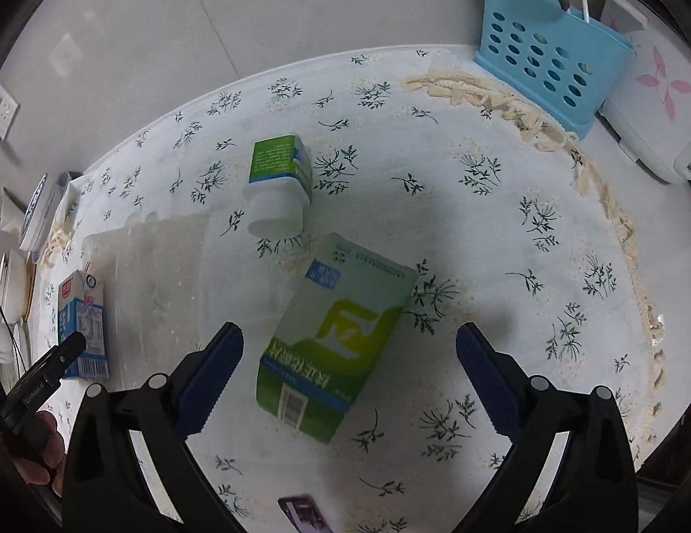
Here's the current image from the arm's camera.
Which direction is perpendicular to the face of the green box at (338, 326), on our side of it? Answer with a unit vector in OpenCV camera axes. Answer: x=-0.14, y=-0.25, z=-0.96
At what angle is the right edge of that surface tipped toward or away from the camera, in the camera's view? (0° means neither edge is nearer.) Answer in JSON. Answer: {"direction": "toward", "degrees": 9}
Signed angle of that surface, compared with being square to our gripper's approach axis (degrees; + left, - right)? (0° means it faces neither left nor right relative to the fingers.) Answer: 8
